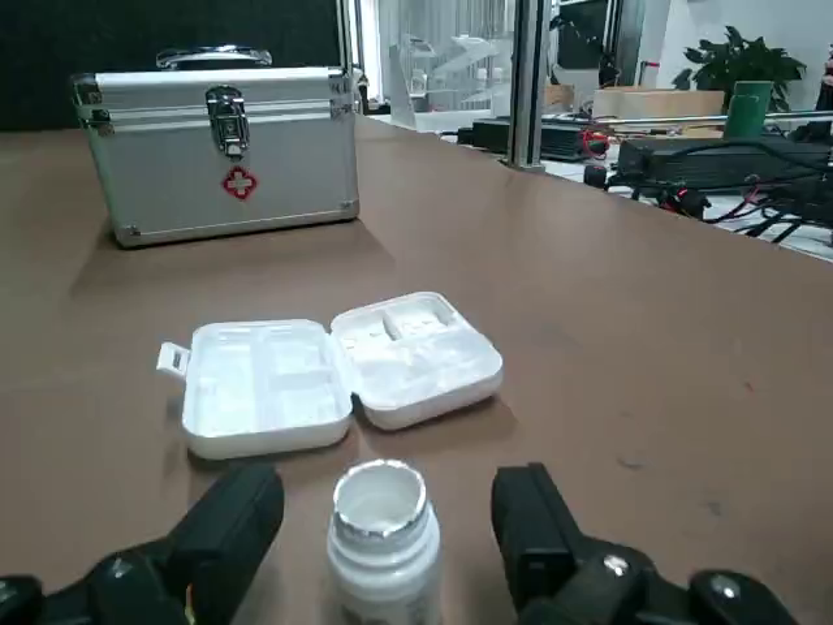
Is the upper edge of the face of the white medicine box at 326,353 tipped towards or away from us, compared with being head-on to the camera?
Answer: Away from us.
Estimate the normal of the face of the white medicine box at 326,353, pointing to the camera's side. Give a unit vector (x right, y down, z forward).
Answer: [-0.02, -0.91, -0.42]
